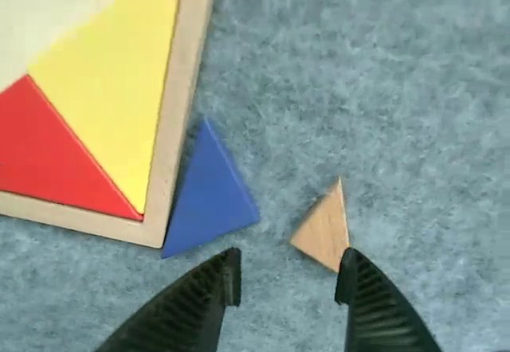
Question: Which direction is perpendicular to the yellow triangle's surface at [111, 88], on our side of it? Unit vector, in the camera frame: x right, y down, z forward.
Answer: x=-0.05, y=0.32, z=-0.95

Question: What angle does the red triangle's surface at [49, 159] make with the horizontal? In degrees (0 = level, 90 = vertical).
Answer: 1 deg

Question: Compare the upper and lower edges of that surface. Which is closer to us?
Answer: The upper edge

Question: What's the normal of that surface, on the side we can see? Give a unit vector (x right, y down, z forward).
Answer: x=-0.06, y=0.33, z=-0.94

